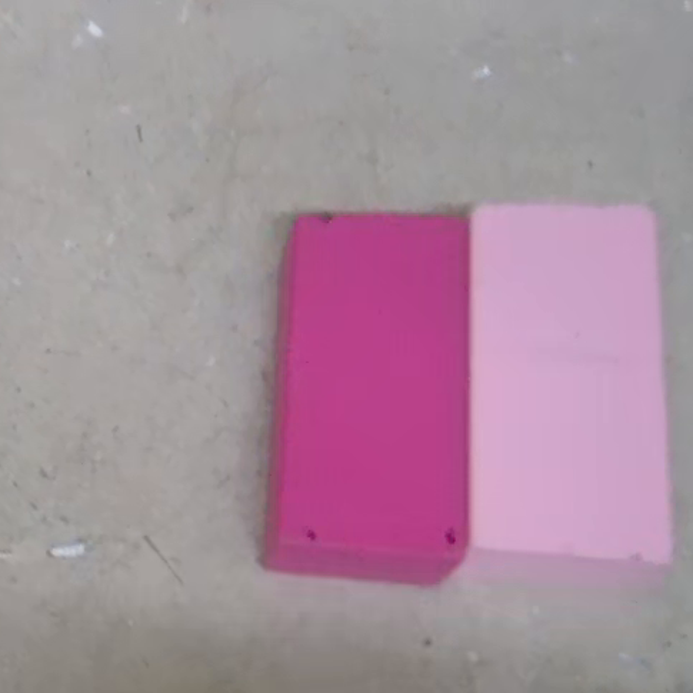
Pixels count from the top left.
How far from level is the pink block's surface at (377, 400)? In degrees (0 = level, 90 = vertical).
2 degrees
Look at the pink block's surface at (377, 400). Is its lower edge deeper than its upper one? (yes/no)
no
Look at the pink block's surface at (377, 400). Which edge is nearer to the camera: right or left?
the left edge
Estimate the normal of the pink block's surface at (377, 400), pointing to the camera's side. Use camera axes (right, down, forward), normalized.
(0.17, -0.49, -0.86)
